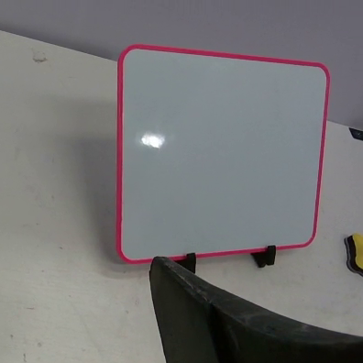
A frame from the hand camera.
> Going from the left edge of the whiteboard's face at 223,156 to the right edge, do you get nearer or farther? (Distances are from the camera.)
farther
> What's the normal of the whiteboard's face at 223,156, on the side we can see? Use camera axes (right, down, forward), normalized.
[0.57, 0.03, -0.82]
